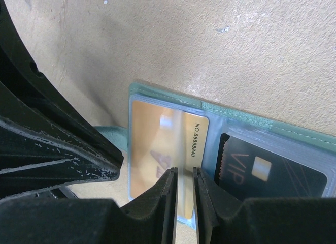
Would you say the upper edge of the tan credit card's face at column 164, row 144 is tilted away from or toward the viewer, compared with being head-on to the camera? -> Toward.
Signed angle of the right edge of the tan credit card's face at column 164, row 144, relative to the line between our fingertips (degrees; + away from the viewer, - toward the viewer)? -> -24
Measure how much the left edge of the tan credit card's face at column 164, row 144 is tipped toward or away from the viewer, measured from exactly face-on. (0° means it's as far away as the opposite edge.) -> Away by 31 degrees.
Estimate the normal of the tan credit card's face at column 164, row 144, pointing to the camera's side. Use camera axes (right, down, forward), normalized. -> (-0.47, 0.30, -0.83)
